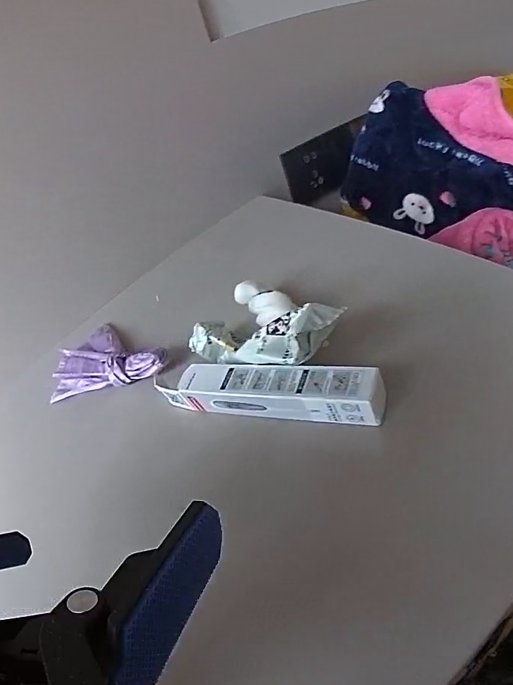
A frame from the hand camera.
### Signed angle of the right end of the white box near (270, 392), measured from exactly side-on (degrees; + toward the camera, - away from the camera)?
31

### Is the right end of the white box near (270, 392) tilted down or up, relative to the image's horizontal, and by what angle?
down by 4°

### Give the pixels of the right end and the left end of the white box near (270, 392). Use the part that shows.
(385, 400) and (156, 383)

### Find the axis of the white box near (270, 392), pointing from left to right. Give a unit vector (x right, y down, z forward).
x=0.86, y=0.02, z=-0.51

